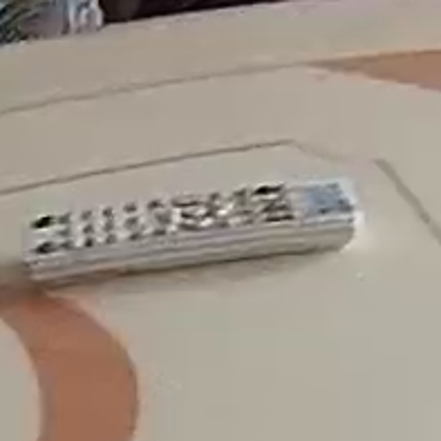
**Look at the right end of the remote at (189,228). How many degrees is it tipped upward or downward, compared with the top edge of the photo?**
7° up

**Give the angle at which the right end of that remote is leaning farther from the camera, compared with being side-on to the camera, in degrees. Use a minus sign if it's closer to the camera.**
4

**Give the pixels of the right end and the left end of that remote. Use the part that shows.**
(358,209) and (22,254)

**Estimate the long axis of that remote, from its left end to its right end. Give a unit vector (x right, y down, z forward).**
[0.99, -0.11, 0.10]

